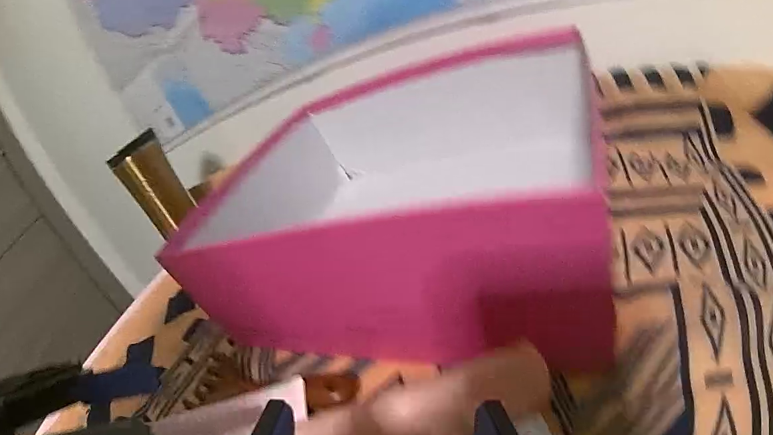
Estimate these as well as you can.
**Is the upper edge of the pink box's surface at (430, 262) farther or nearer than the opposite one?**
Nearer.

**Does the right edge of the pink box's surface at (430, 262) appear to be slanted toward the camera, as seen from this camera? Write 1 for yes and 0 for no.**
1

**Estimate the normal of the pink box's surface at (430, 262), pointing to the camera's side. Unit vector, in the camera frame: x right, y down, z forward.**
(-0.36, 0.62, -0.69)

